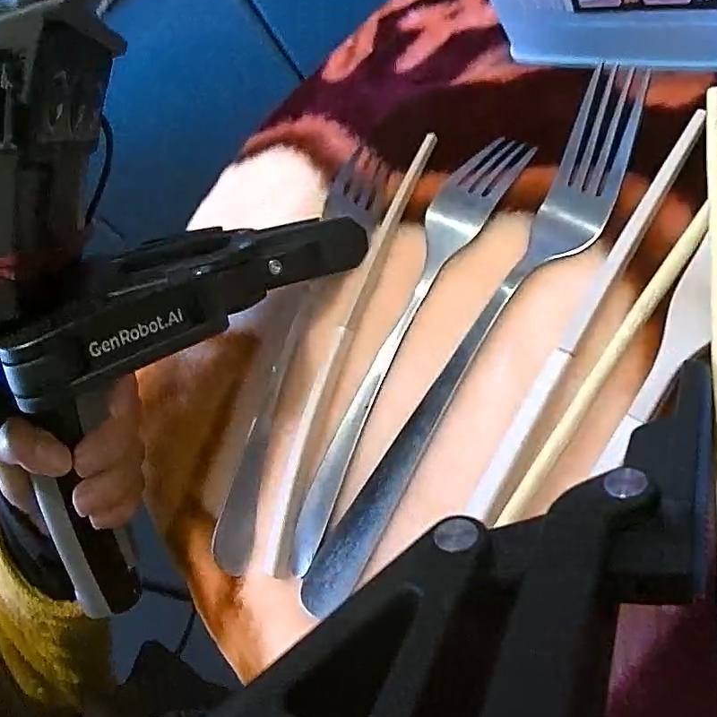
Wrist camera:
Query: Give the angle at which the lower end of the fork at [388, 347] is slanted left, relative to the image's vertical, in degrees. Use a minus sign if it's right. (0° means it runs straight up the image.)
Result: 26
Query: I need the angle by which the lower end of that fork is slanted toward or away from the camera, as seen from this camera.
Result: toward by 5 degrees
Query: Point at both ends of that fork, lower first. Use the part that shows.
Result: [296, 573] and [513, 132]
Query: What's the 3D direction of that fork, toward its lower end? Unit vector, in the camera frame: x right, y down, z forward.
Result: [-0.48, 0.88, -0.03]
